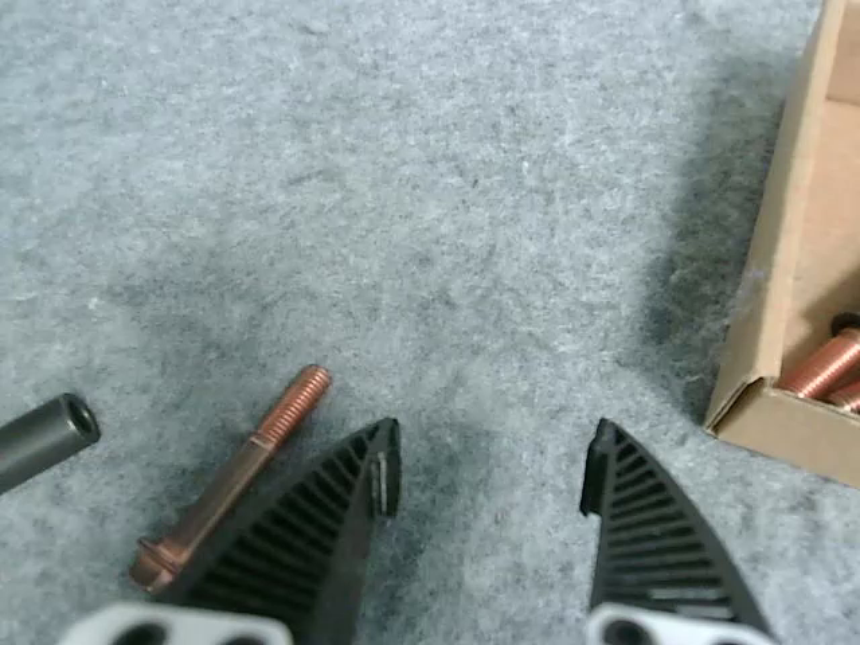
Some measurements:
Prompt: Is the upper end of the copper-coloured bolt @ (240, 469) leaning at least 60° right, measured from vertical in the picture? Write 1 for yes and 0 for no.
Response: 0

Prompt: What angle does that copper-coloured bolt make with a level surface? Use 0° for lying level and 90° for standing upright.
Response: 2°

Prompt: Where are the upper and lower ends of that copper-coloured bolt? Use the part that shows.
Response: (323, 368) and (144, 588)

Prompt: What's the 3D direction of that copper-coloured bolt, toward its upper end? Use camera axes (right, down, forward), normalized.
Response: x=0.55, y=-0.74, z=0.40

